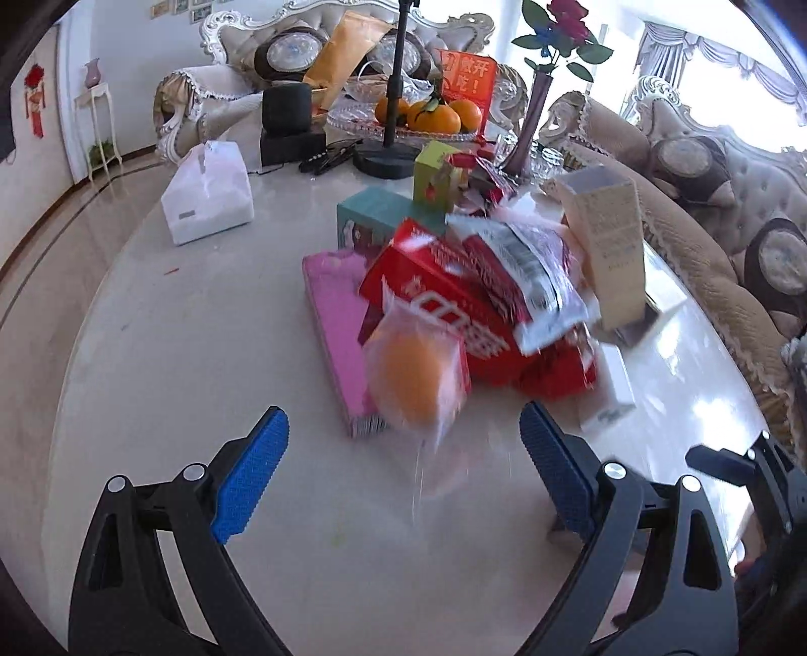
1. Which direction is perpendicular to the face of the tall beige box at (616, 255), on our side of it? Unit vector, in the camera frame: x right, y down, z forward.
(-0.18, 0.73, -0.66)
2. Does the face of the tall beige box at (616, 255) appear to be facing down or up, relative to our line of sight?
down
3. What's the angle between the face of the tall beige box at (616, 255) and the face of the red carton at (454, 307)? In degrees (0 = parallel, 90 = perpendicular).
16°
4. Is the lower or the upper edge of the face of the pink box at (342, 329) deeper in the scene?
the upper edge
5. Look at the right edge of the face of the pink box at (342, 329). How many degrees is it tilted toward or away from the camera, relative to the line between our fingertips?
3° away from the camera
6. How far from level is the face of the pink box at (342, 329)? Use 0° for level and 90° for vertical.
3°
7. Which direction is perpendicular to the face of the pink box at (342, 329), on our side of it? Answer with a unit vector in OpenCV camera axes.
(0.07, -0.64, -0.76)
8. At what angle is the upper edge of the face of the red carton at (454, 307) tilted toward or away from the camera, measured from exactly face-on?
28° toward the camera
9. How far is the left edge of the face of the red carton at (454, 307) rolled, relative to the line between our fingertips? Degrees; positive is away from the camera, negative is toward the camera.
8
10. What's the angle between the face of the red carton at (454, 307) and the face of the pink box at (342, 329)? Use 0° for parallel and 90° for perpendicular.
72°
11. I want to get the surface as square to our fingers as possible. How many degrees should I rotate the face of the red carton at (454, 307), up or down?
turn it 16° up
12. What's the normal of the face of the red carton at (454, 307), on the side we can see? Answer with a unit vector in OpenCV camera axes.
(-0.13, 0.52, -0.84)
